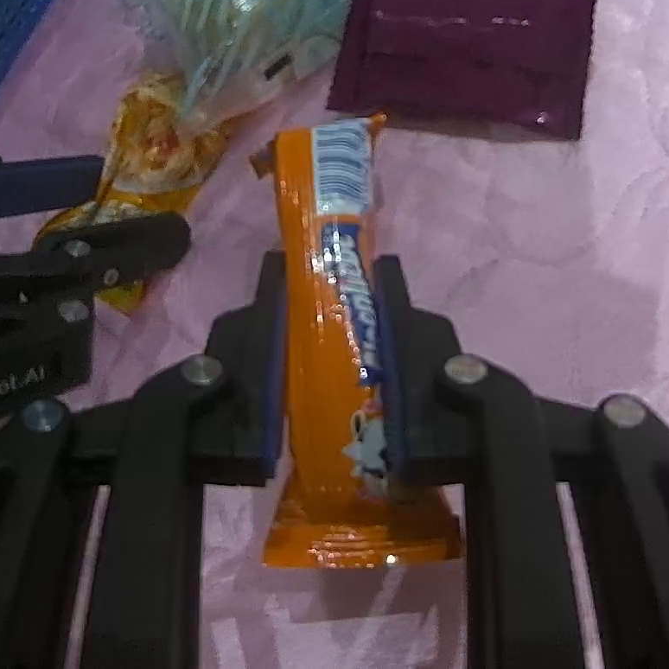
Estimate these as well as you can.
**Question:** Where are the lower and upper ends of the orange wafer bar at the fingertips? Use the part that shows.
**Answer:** <346, 573> and <316, 121>

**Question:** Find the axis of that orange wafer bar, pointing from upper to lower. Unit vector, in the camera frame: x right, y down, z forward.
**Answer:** x=0.07, y=0.98, z=-0.18

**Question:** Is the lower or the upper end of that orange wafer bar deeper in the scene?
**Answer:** The upper end

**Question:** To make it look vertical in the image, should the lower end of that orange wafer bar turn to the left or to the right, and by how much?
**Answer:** Turn it 4 deg to the left

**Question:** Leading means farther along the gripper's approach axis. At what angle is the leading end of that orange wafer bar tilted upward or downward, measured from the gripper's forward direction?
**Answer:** 43 deg upward

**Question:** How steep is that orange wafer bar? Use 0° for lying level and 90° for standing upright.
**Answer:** 4 deg

